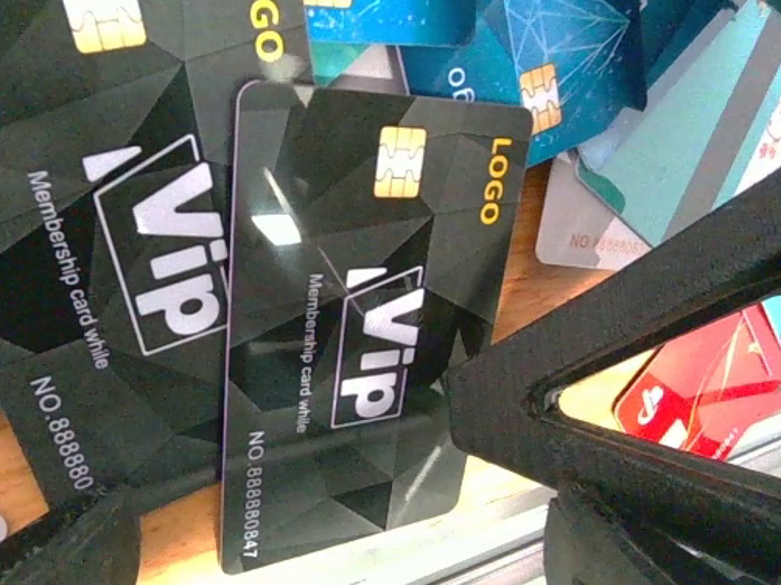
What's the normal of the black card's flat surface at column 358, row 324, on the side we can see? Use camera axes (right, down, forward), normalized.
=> x=0.53, y=0.31, z=-0.79
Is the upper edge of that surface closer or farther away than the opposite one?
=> Closer
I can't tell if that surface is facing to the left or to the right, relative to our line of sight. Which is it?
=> Right
